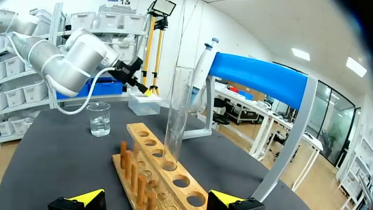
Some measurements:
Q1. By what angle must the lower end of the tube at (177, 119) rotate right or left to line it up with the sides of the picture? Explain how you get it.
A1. Ends: lower (168, 170); upper (185, 67)
Result: turn it 9 degrees right

